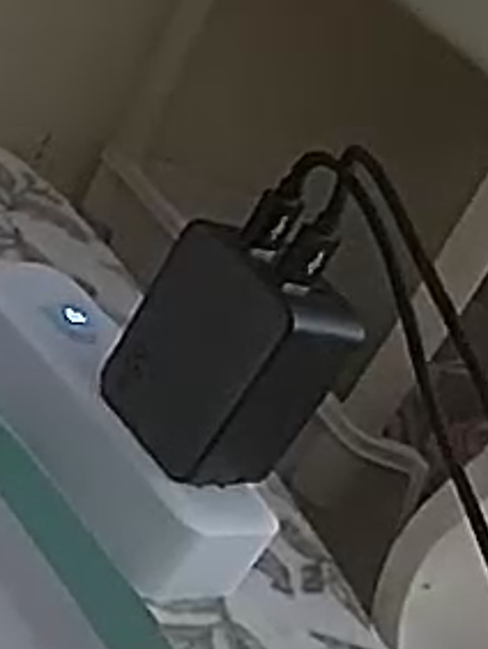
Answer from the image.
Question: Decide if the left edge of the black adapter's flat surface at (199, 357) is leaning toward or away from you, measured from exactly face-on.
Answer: away

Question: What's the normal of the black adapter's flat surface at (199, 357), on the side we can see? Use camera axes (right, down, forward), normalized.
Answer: [-0.57, -0.01, -0.82]

